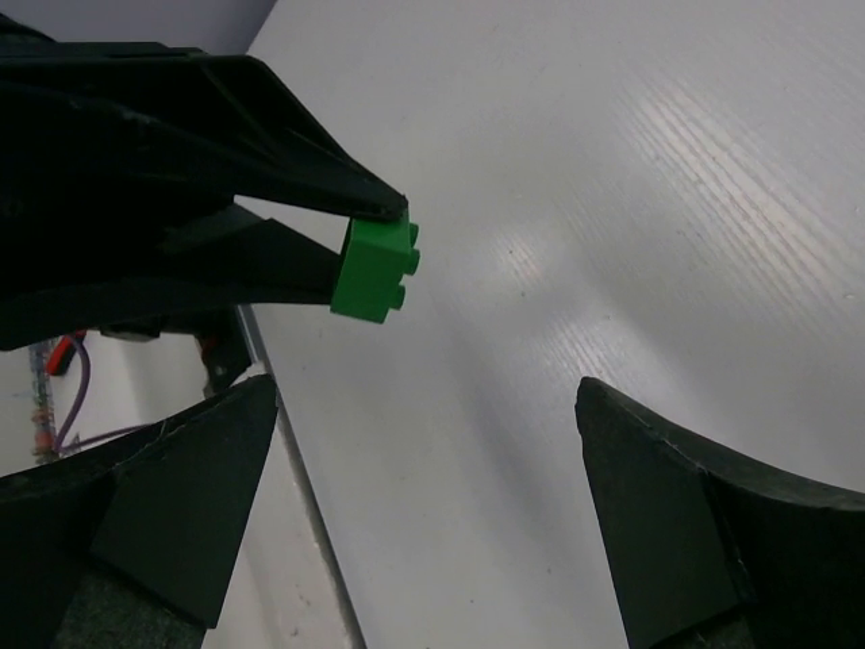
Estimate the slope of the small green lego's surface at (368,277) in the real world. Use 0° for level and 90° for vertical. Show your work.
Normal (right, down, forward): (0.09, 0.62, -0.78)
Up: (-0.64, -0.09, -0.76)
Result: 61 degrees
